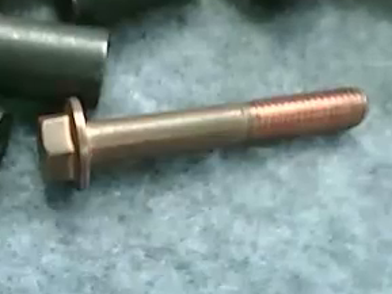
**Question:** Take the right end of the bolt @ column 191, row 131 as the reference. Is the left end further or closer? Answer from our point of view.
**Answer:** closer

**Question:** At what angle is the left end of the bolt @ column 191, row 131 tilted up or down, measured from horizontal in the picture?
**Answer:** down by 8°

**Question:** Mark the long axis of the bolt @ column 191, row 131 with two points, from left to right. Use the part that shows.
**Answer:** column 40, row 152 and column 367, row 107

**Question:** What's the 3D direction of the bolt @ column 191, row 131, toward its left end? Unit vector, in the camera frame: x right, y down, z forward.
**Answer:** (-0.92, 0.11, -0.37)

